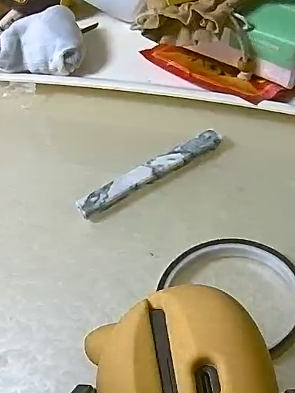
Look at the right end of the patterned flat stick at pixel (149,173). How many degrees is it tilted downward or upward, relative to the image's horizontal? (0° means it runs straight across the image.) 29° up
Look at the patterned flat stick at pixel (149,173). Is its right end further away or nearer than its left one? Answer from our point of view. further away
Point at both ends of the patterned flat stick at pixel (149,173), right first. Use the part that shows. (220,135) and (79,212)
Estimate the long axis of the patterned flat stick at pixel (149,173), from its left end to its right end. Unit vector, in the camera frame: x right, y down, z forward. x=0.85, y=-0.48, z=0.22
